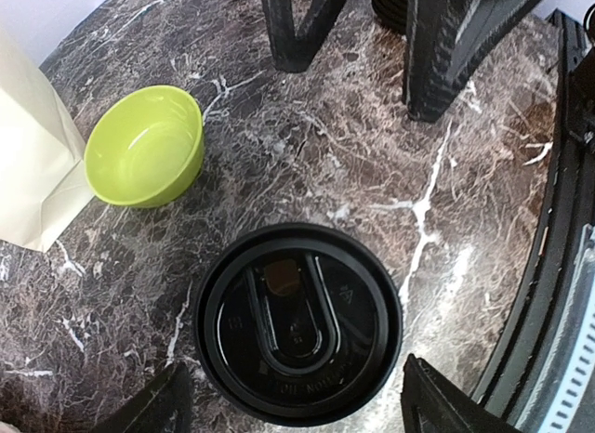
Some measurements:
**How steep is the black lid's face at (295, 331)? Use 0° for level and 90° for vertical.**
3 degrees

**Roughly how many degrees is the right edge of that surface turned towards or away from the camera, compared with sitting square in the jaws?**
1 degree towards the camera

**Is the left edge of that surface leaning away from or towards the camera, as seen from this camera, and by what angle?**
1 degree away from the camera

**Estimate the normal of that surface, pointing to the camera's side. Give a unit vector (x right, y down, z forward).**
(-0.01, -0.30, -0.95)

